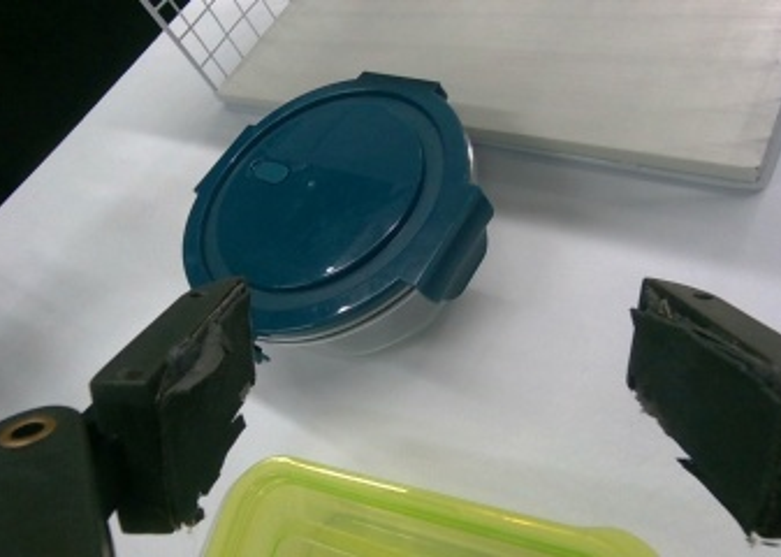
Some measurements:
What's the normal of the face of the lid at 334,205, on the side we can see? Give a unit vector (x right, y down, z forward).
x=-0.35, y=-0.48, z=-0.80
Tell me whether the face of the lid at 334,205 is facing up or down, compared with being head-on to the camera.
up
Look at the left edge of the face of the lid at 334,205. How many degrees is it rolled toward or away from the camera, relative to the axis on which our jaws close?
20 deg away
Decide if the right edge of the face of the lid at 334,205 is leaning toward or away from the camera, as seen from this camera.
toward
